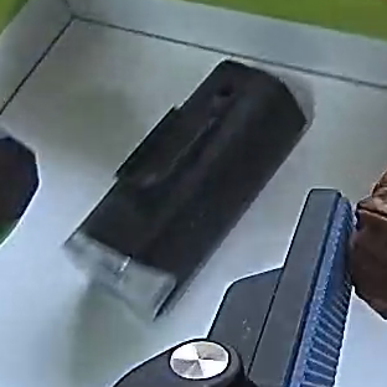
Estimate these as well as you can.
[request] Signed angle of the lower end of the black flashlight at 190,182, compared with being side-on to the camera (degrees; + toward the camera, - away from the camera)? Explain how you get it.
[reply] Ends: lower 109,294; upper 273,71
Axis, upper to lower (right, down, forward): x=-0.57, y=0.77, z=-0.28
Result: 18
